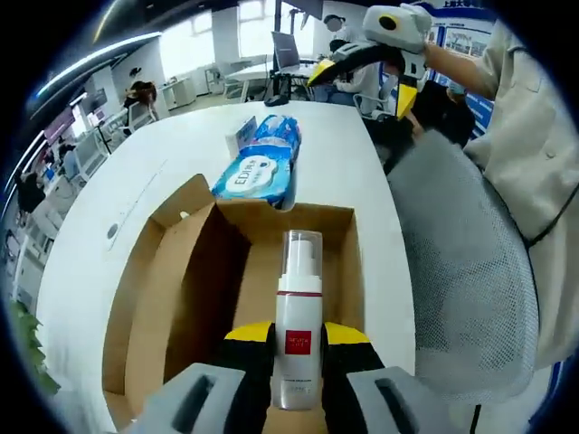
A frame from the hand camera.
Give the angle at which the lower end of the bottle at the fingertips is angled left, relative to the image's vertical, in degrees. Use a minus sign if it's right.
3
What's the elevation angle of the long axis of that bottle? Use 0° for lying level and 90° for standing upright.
11 degrees
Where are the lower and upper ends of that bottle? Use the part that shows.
294,410 and 303,231
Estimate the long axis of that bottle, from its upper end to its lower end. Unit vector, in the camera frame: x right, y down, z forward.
[-0.06, 0.88, -0.46]
